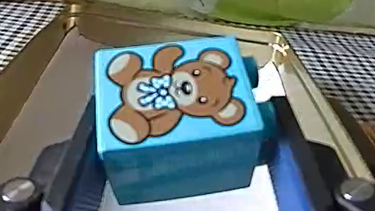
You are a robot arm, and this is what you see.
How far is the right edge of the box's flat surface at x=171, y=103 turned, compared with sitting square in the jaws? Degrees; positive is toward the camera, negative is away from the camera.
1
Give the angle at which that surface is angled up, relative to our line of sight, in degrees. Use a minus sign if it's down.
36
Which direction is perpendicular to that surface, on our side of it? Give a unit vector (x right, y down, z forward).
(-0.01, -0.58, -0.82)
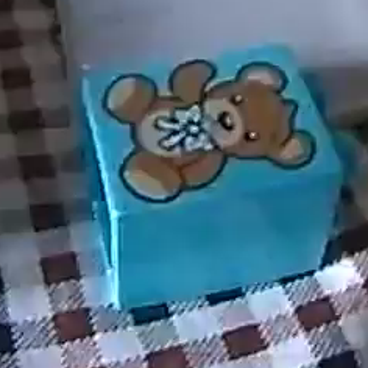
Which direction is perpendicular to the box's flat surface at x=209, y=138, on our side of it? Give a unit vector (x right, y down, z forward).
(0.02, -0.60, -0.80)
